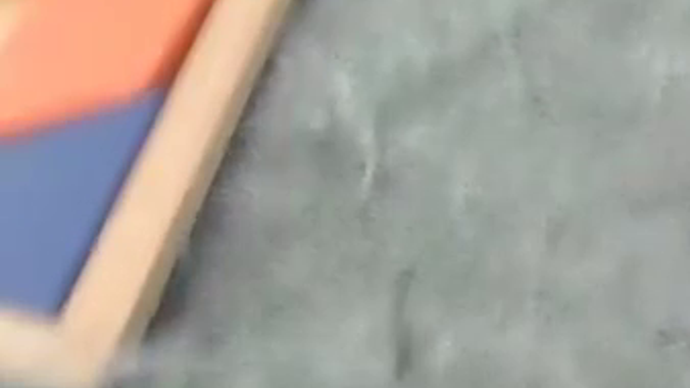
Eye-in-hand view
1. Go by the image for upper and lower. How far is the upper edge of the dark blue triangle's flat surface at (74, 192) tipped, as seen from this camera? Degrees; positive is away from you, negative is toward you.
32
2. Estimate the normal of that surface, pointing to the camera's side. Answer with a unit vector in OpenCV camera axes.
(-0.06, -0.51, -0.86)
